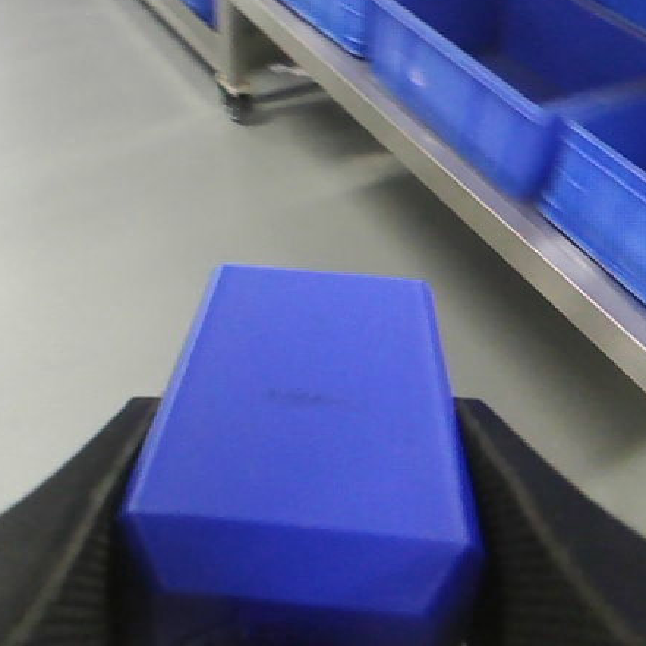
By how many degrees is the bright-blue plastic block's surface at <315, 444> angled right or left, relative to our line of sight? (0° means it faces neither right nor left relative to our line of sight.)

2 degrees right

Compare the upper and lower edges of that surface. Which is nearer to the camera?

The lower edge

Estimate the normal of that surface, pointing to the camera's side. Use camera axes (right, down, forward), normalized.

[0.03, -0.88, -0.48]

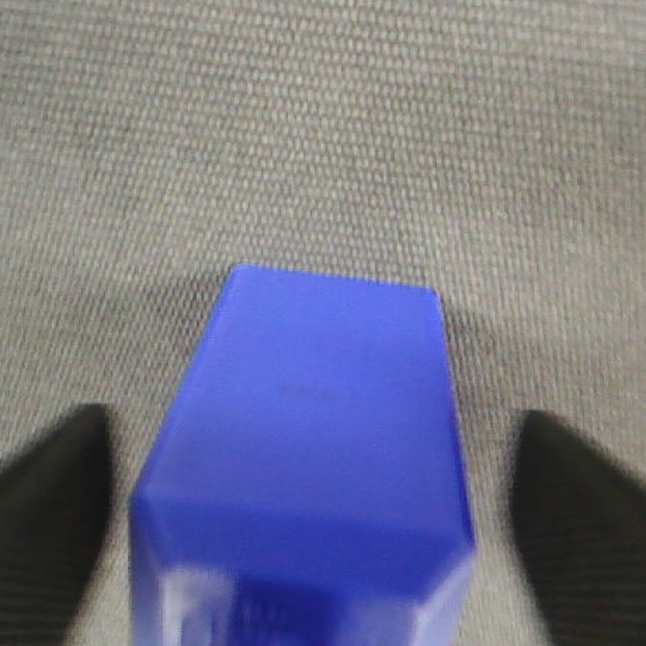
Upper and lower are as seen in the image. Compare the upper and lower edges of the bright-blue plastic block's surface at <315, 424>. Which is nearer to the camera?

The lower edge

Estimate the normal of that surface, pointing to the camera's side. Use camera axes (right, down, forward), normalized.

[0.12, -0.85, -0.51]

